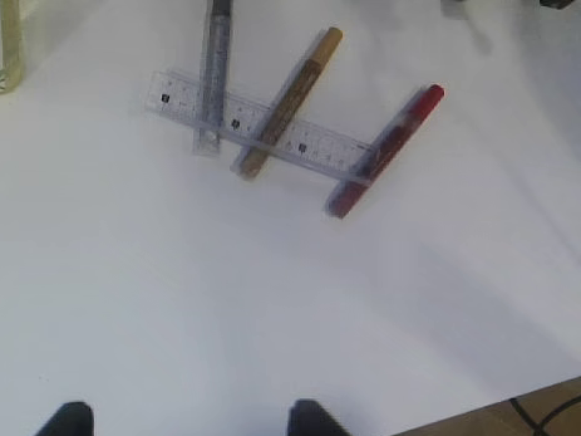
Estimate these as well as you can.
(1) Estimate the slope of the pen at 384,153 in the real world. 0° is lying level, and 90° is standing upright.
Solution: 1°
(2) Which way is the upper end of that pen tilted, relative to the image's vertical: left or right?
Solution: right
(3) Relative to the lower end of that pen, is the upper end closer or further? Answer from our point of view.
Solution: further
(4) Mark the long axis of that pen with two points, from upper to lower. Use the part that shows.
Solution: 438,85 and 334,215
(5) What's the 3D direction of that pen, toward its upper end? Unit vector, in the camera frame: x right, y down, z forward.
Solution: x=0.57, y=-0.71, z=0.41
